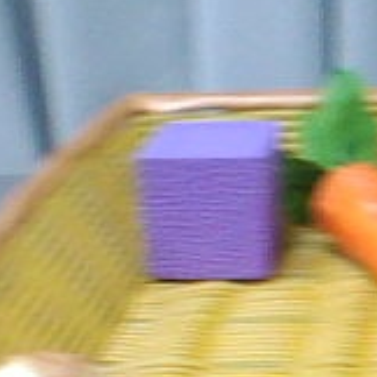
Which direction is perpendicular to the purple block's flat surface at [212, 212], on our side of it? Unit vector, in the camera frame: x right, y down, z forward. x=-0.18, y=0.35, z=-0.92
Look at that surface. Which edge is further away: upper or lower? the lower edge
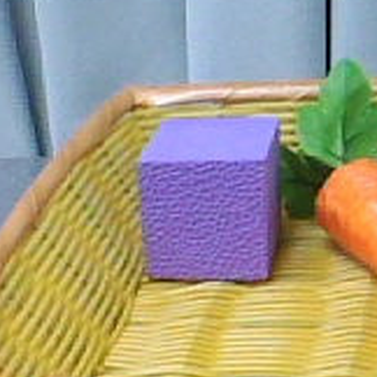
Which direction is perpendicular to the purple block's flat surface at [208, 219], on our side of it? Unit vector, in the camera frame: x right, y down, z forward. x=-0.16, y=0.40, z=-0.90
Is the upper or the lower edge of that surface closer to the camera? the upper edge
